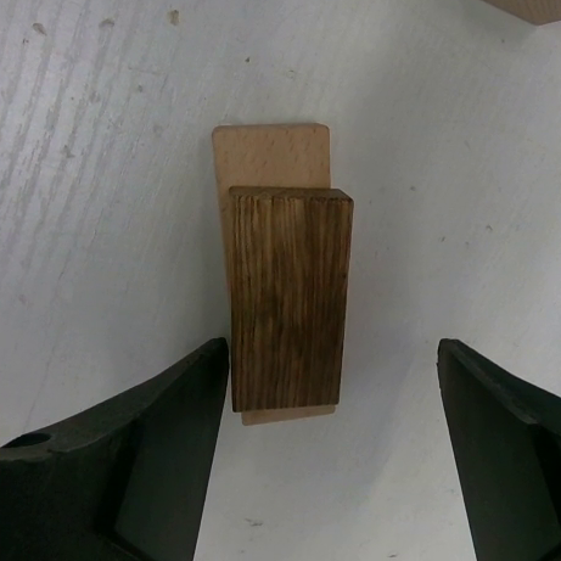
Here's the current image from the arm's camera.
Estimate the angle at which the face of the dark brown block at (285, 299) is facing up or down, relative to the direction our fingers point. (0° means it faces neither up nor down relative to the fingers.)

29° up.

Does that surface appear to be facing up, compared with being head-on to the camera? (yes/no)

No.

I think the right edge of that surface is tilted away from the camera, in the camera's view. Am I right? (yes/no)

Yes.

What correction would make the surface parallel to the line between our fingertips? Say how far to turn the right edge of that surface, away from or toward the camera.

Turn it 14° toward the camera.

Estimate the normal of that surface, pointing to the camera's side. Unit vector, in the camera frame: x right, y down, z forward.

[0.12, 0.36, -0.92]

